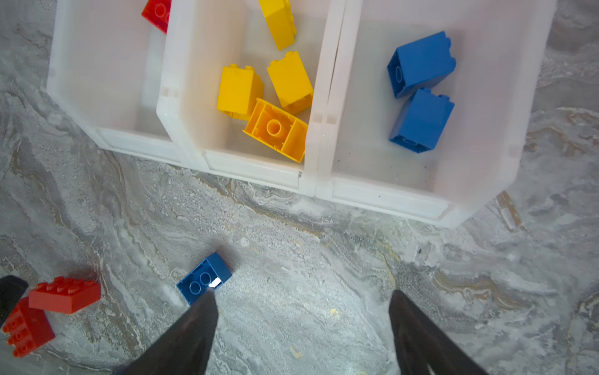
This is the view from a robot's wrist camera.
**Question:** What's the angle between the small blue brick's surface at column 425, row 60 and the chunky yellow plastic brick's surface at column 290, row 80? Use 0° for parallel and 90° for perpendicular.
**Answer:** 3°.

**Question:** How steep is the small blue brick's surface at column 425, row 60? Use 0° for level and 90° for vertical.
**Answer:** 2°.

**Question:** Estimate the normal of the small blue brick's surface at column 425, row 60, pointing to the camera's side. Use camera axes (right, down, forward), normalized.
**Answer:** x=-0.13, y=0.06, z=-0.99

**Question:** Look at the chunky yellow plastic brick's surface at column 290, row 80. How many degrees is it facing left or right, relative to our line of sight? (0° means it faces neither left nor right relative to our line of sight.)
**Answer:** 13° left.

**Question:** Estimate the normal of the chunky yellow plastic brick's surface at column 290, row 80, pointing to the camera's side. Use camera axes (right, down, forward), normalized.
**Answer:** x=-0.17, y=0.05, z=-0.98

